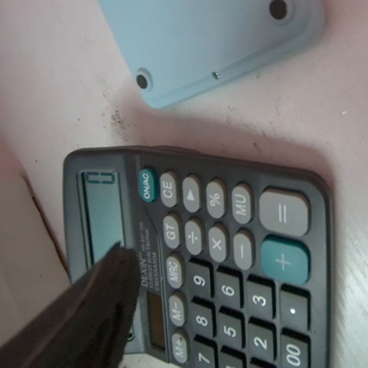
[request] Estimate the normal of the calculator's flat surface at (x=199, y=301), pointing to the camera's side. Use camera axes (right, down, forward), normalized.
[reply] x=-0.61, y=0.36, z=-0.70
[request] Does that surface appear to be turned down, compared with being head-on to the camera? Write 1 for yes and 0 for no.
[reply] 1
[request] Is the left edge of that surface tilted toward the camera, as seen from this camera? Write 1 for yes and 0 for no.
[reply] 0
